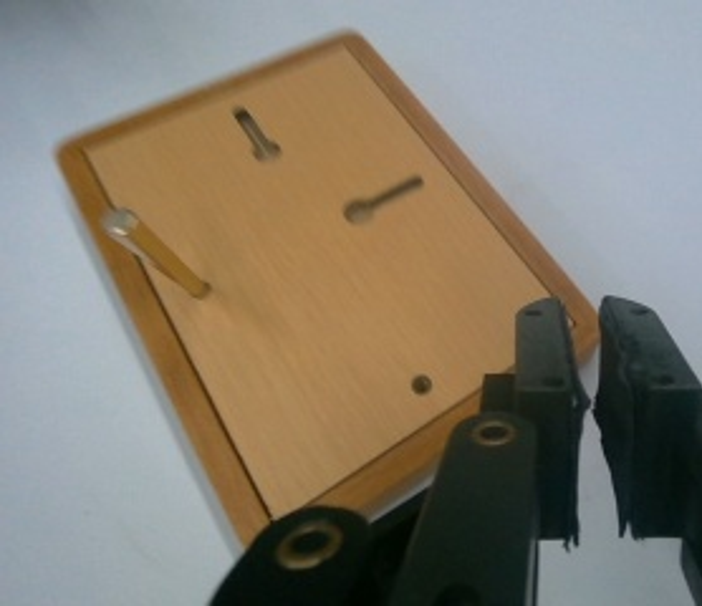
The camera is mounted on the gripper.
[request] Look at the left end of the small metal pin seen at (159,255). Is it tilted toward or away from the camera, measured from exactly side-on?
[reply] toward
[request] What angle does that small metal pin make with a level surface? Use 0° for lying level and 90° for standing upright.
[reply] 88 deg
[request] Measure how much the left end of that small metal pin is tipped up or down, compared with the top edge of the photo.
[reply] up by 40 deg
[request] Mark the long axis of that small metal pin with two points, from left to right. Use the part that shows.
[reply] (108,213) and (205,294)
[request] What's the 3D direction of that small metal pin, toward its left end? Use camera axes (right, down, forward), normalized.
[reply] x=-0.25, y=-0.41, z=-0.88
